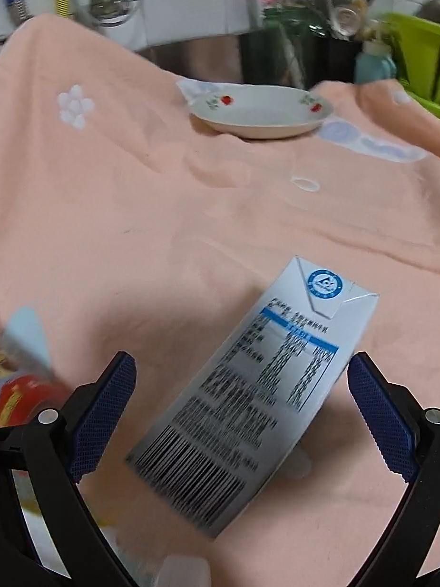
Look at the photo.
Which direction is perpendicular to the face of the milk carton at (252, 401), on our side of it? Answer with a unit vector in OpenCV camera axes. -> [-0.12, -0.55, -0.82]
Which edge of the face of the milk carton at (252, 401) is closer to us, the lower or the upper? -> The lower edge
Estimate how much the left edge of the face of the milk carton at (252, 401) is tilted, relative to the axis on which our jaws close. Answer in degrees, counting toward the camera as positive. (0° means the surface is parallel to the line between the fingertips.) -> -4
